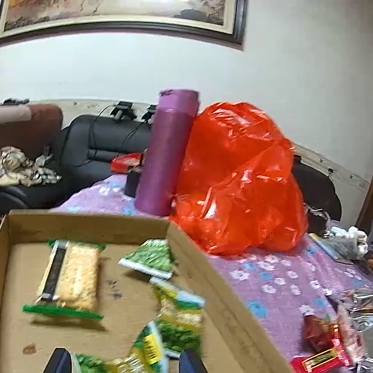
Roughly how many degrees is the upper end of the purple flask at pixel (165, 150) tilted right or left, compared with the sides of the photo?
14° right
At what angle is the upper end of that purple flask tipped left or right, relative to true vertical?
2° right
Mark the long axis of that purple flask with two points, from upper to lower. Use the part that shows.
(180, 86) and (149, 214)
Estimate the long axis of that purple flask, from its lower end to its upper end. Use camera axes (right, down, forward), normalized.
[0.27, -0.96, -0.08]
